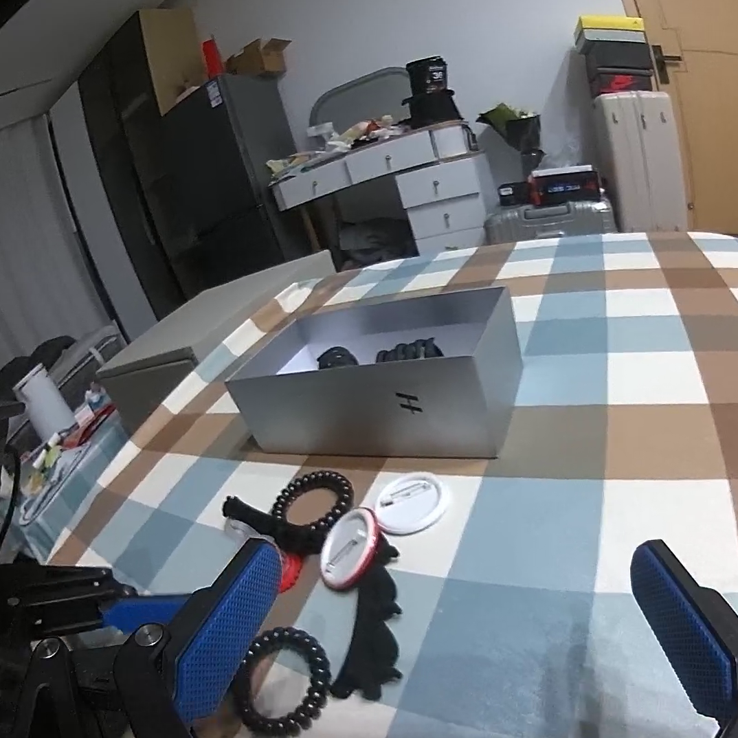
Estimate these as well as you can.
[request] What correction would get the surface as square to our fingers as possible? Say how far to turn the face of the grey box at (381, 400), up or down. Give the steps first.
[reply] Normal (right, down, forward): [-0.43, 0.52, -0.74]
Fingers: [0.20, -0.14, 0.97]
Result: turn it 24 deg up
